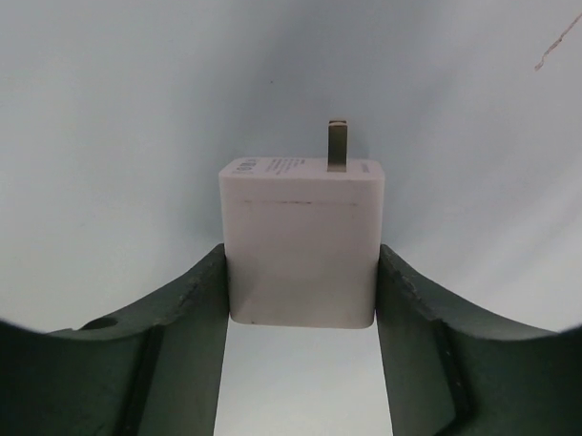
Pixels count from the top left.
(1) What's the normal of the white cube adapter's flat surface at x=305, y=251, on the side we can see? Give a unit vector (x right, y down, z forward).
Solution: (-0.12, 0.30, -0.95)
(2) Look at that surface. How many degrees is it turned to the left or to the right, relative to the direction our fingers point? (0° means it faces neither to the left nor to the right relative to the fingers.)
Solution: to the left by 5 degrees
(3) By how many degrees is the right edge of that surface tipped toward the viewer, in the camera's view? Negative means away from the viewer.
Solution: 5
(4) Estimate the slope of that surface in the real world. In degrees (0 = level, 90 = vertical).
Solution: 2 degrees
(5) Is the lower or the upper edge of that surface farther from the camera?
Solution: the lower edge
